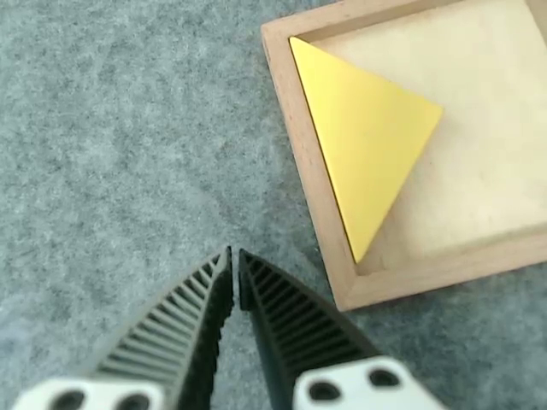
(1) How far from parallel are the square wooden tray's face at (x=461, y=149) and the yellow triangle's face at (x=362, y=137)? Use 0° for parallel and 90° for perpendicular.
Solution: 1 degree.
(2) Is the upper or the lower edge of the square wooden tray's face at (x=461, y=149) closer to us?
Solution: Lower.
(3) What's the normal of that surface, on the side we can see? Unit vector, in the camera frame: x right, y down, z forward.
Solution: x=-0.10, y=-0.21, z=-0.97
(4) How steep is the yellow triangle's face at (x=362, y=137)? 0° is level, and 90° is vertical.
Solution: 1 degree.
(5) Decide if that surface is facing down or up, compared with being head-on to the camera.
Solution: Up.
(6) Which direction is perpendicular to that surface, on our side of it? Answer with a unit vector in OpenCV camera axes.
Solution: x=-0.11, y=-0.20, z=-0.97
